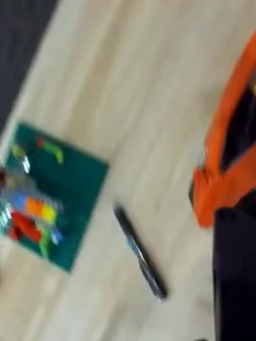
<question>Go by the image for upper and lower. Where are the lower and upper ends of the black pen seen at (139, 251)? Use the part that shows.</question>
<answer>(163, 299) and (115, 204)</answer>
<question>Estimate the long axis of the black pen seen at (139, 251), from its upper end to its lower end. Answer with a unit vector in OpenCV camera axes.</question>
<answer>x=0.45, y=0.86, z=-0.25</answer>
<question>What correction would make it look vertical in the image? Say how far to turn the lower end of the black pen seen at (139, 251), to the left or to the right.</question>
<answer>Turn it to the left by 27°</answer>
